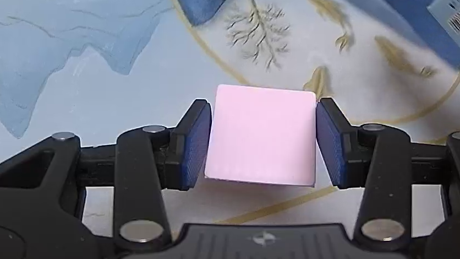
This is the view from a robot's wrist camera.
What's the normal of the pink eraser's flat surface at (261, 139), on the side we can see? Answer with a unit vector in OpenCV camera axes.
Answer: x=-0.05, y=-0.32, z=-0.95
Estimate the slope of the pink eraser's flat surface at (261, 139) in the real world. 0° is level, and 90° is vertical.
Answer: 14°
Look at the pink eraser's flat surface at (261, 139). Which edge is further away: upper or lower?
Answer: upper
